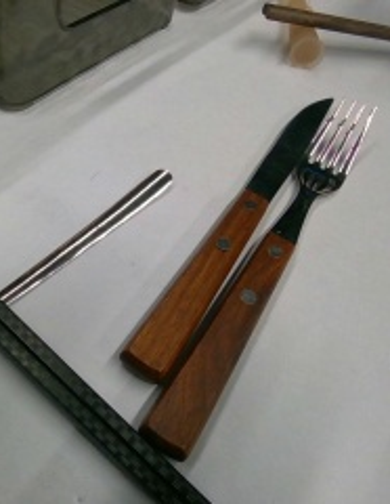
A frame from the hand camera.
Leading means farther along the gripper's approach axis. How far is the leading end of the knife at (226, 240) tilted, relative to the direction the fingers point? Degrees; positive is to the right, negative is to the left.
35
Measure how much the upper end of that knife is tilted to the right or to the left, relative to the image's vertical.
Right by 34°.
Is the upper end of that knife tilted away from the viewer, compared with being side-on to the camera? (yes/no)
Yes.
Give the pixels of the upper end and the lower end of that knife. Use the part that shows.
(323, 96) and (136, 373)
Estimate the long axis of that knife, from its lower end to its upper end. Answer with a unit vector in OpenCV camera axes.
x=0.44, y=-0.61, z=0.66
